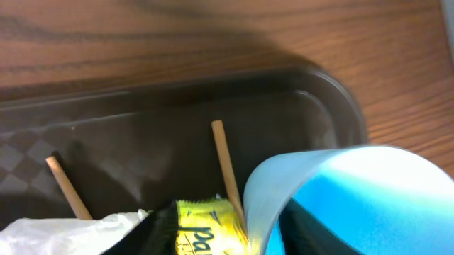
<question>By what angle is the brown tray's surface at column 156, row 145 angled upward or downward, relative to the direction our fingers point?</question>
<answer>Up by 29°</answer>
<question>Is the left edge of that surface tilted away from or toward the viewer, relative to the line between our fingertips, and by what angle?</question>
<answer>Toward by 9°</answer>
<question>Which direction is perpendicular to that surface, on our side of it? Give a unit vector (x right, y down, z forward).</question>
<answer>[0.16, -0.05, -0.99]</answer>
